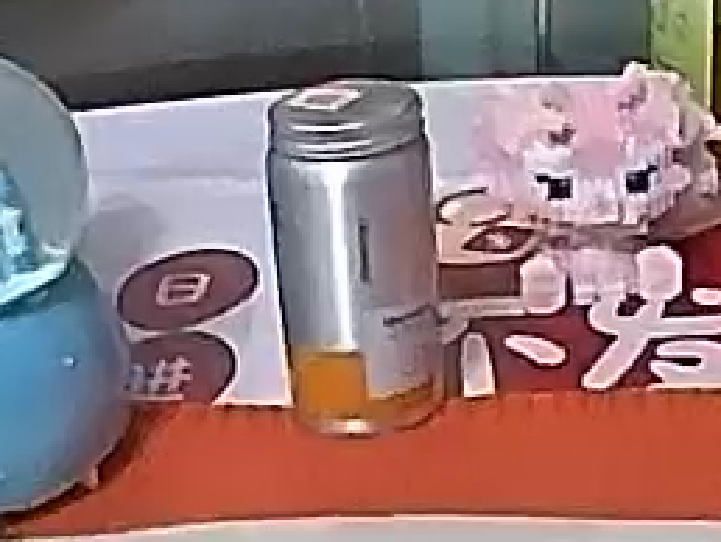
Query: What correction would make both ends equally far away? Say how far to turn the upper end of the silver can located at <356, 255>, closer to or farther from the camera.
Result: Turn it farther from the camera by 19 deg
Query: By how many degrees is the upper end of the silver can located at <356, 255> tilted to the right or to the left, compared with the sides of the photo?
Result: To the left by 1 deg
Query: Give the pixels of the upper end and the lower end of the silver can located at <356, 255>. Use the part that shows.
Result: <354, 78> and <360, 432>
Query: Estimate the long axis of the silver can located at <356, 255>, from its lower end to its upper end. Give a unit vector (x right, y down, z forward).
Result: [-0.03, -0.94, -0.34]
